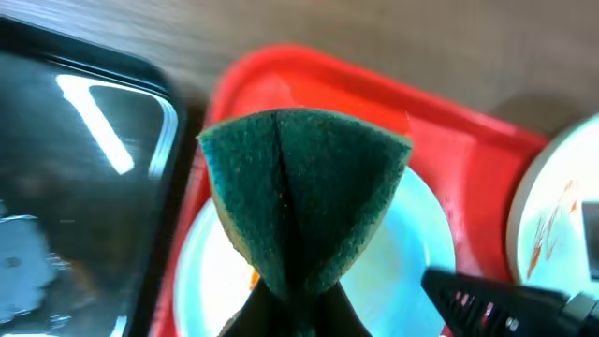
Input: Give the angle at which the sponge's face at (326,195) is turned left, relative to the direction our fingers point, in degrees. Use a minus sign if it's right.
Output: 6
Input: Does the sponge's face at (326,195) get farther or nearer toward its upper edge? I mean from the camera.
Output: Farther
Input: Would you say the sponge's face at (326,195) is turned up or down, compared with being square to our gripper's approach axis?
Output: Up
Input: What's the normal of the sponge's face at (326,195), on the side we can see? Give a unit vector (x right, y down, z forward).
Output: (-0.08, -0.23, -0.97)
